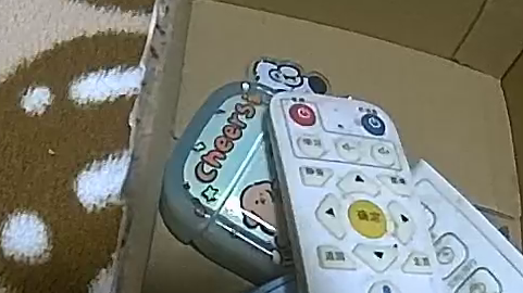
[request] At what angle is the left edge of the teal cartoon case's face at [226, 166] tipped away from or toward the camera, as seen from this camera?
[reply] Toward the camera by 6 deg.
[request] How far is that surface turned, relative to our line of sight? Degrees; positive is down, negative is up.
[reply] -27
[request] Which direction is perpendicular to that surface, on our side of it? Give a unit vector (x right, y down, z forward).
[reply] x=0.14, y=-0.47, z=-0.87
